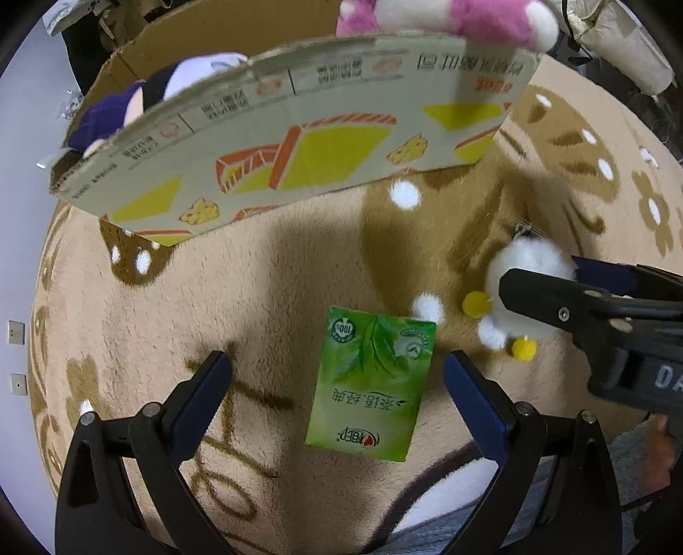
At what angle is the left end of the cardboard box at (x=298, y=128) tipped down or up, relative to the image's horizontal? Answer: Down by 16°.
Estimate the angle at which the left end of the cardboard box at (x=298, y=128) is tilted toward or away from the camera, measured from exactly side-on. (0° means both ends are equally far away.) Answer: Away by 4°.
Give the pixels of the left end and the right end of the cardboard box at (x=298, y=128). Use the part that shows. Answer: (x=73, y=246) and (x=550, y=108)
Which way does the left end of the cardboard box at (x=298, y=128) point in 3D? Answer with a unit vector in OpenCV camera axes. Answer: [-0.96, 0.26, 0.02]
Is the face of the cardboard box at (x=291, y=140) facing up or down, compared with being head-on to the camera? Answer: Down.
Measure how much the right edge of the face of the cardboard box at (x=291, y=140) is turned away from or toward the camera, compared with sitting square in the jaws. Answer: Away by 15°.
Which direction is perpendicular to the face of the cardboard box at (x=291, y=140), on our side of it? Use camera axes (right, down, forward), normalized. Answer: [0.26, 0.96, -0.14]
